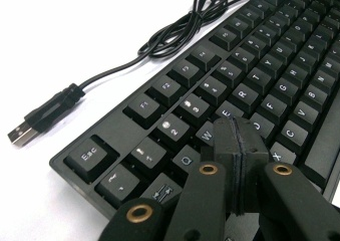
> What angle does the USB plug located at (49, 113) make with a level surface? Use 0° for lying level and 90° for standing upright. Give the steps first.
Ends: right (80, 88); left (12, 142)
Axis, left to right (right, down, forward): (0.63, -0.72, 0.30)
Up: (-0.05, -0.53, -0.85)
Result: 6°
